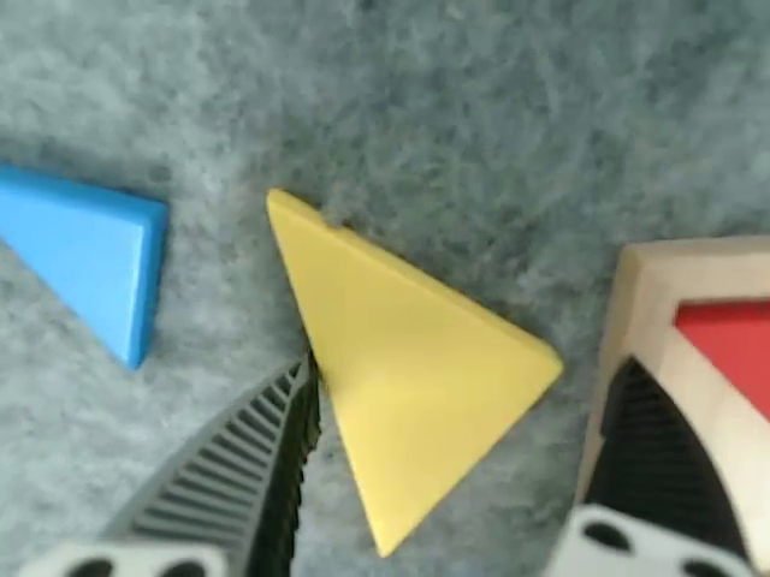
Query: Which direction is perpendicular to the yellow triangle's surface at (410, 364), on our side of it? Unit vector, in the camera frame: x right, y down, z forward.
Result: [0.06, 0.37, -0.93]
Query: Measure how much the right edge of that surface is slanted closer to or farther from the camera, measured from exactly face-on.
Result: Farther by 7 degrees
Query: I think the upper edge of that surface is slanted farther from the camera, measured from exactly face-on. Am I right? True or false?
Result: False
